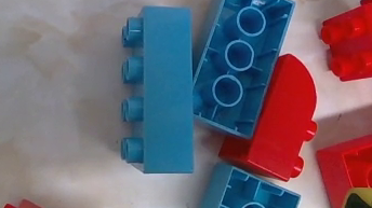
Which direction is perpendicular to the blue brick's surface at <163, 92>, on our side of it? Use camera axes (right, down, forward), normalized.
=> (0.22, -0.06, -0.97)
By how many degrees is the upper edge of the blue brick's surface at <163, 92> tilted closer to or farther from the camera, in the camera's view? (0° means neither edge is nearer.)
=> Farther by 5 degrees
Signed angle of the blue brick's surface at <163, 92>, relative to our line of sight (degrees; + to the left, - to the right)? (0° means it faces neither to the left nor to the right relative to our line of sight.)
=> -10
